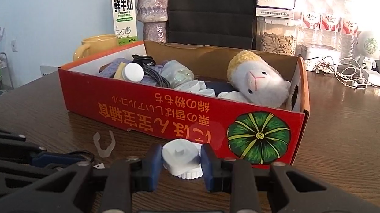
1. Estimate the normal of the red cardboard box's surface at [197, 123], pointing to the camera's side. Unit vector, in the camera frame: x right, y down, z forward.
[-0.42, 0.44, -0.79]
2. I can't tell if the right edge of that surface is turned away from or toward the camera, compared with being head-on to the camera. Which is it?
Toward
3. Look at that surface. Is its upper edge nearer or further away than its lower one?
Nearer
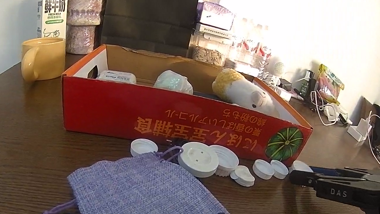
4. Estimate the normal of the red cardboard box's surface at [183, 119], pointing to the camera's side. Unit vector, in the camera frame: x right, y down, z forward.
[0.12, 0.46, -0.88]
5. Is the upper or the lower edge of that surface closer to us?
Upper
